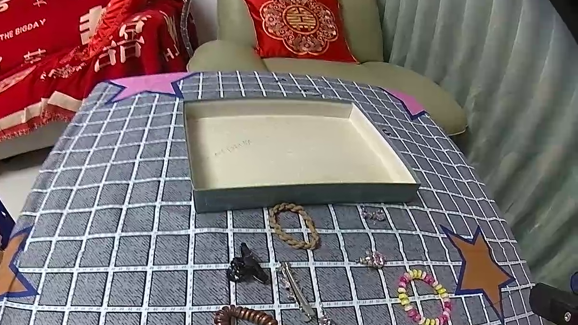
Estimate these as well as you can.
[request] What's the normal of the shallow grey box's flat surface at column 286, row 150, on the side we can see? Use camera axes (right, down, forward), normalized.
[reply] x=0.17, y=-0.79, z=-0.59
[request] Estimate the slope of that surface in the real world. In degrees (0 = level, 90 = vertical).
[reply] 0°
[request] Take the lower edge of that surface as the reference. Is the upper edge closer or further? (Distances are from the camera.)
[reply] further
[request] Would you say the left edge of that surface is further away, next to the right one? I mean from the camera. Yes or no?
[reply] no
